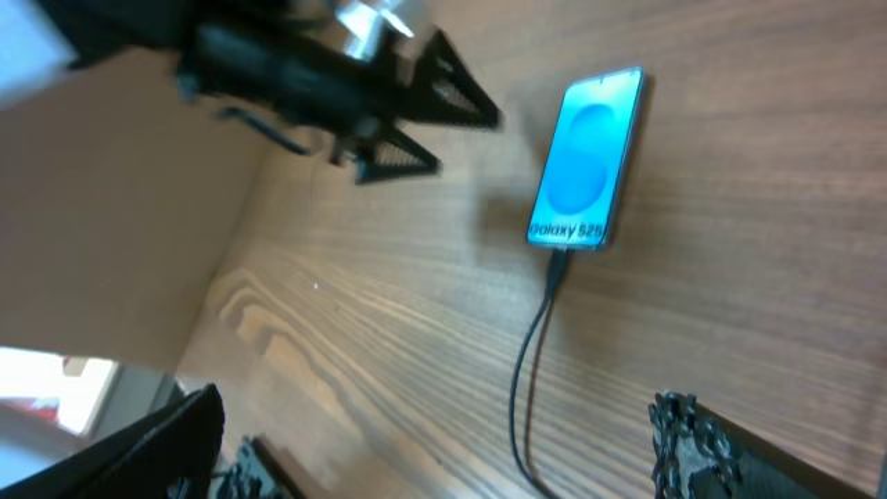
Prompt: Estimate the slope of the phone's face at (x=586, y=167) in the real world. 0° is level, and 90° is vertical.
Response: 2°

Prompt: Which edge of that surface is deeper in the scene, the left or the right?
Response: left

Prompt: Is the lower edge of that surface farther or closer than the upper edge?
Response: closer

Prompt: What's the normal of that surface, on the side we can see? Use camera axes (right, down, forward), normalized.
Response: [-0.70, -0.33, -0.64]

